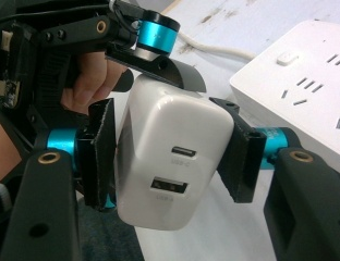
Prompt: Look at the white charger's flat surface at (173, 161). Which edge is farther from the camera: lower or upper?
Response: the lower edge

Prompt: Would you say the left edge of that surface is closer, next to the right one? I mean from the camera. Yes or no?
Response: yes

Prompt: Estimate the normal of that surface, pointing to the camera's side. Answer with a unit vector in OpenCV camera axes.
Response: (0.19, 0.31, -0.93)

